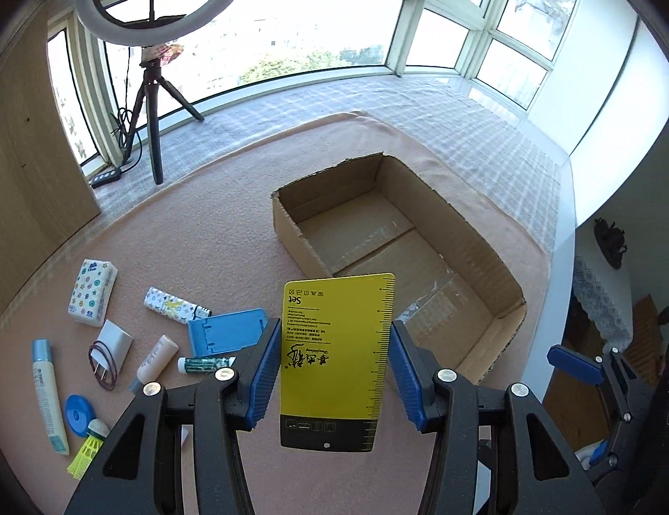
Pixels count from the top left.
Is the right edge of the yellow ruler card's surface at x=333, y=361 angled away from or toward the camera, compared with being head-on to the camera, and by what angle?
5° toward the camera.
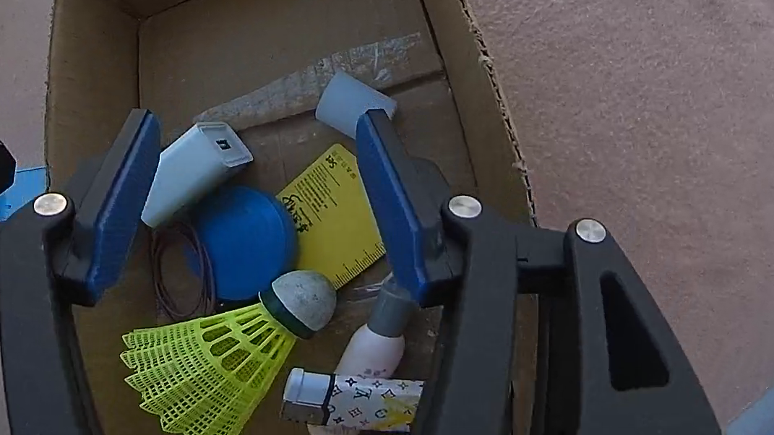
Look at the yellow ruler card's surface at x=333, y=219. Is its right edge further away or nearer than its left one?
Nearer.
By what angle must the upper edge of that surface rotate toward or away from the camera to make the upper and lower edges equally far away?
Turn it 1° toward the camera.
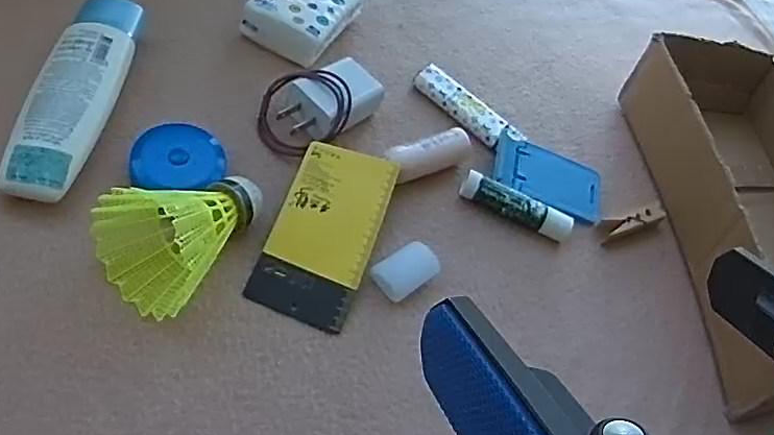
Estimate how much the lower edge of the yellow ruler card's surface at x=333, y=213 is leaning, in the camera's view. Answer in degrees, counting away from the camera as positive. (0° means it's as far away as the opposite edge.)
-24
